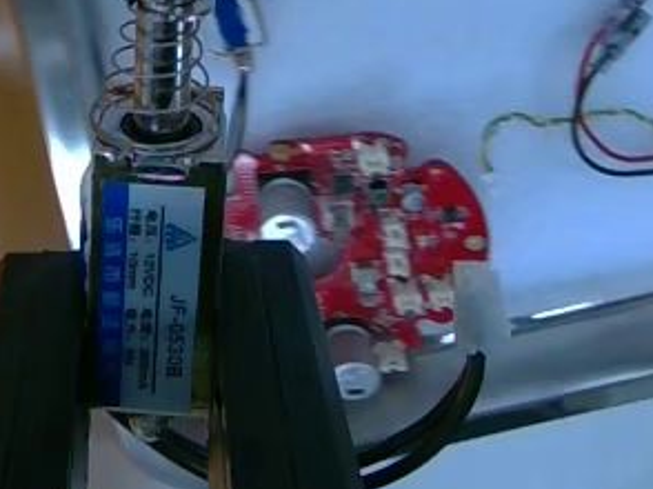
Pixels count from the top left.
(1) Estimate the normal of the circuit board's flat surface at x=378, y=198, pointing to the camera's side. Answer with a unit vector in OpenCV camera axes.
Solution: (0.13, 0.69, -0.71)
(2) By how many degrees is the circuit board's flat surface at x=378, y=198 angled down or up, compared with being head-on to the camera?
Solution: Down by 42 degrees.
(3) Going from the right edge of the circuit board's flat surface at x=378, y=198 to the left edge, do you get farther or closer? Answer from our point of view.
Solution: Closer.
